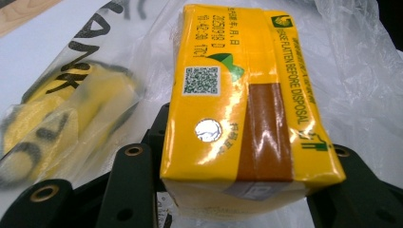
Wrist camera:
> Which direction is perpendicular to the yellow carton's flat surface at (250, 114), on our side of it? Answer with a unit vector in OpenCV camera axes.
(0.03, -0.46, -0.89)
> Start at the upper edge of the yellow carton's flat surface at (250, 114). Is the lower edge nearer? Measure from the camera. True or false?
true
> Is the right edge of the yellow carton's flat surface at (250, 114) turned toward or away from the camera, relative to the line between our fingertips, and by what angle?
away by 1 degree
